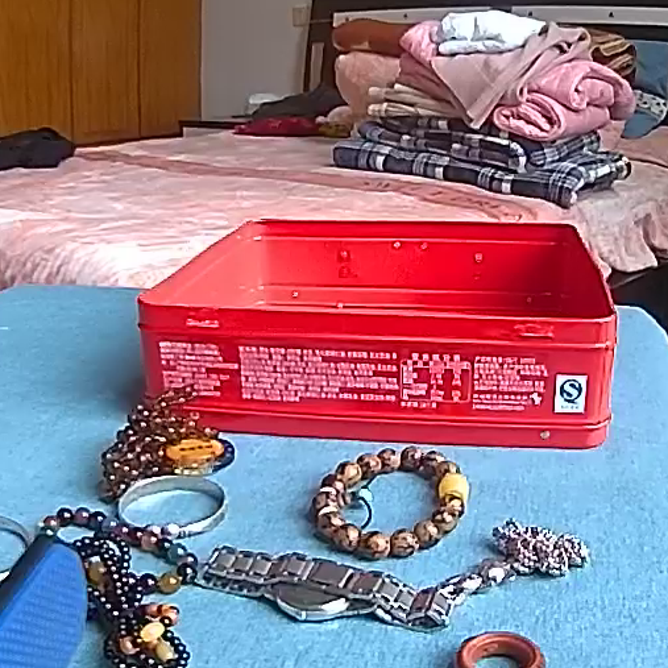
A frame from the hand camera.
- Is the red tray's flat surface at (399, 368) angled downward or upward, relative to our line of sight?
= downward
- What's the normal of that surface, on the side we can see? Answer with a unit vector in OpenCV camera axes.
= x=-0.18, y=0.31, z=-0.93
